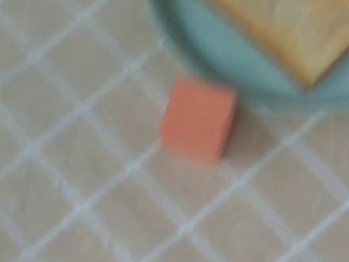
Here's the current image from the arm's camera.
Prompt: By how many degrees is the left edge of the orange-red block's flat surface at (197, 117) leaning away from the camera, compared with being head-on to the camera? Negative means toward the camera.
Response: 5

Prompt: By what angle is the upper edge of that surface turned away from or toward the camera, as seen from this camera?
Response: 14° away from the camera

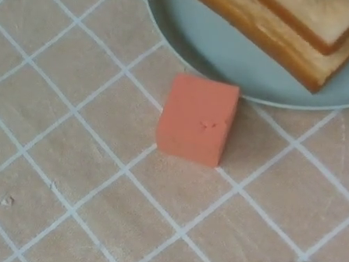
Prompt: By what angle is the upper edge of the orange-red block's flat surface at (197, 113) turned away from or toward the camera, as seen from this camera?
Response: 22° away from the camera

